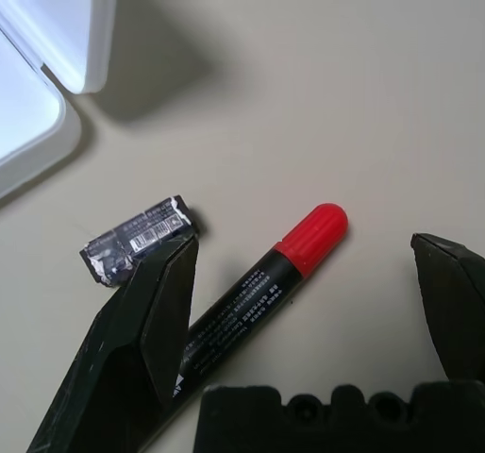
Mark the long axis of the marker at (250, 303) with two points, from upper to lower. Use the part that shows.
(338, 206) and (150, 414)

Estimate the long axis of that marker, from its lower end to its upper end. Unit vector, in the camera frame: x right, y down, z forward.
x=0.68, y=-0.69, z=0.25

